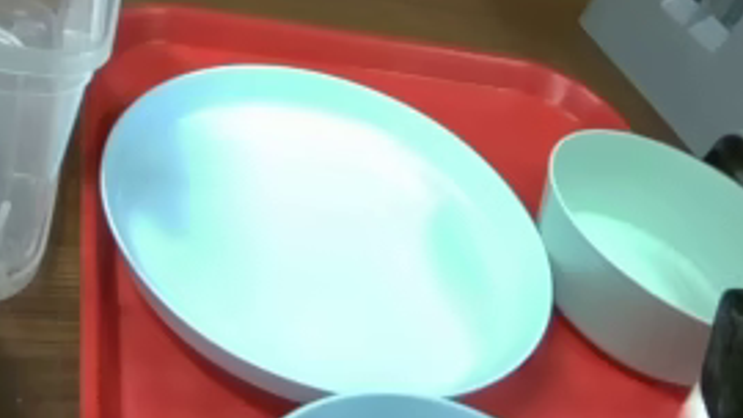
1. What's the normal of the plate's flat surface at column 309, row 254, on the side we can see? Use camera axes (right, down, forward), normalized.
x=0.32, y=-0.72, z=-0.62
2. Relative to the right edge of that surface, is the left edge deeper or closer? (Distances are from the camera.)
Closer
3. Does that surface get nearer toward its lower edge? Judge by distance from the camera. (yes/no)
Yes
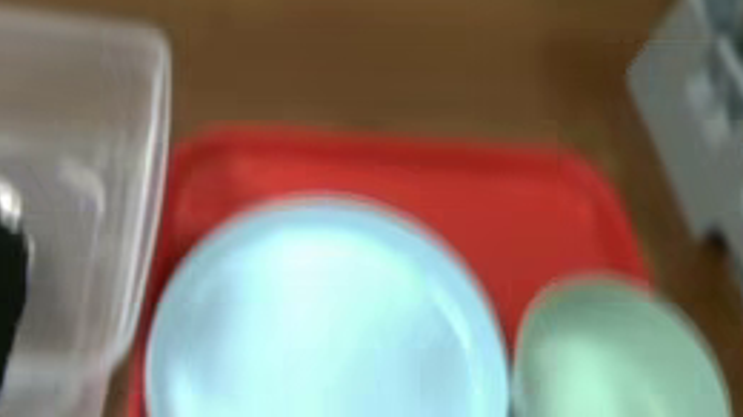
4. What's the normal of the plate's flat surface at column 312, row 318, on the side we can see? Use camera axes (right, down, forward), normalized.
x=0.23, y=-0.53, z=-0.81
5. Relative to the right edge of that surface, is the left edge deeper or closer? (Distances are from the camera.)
Closer
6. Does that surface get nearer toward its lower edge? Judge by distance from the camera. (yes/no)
Yes
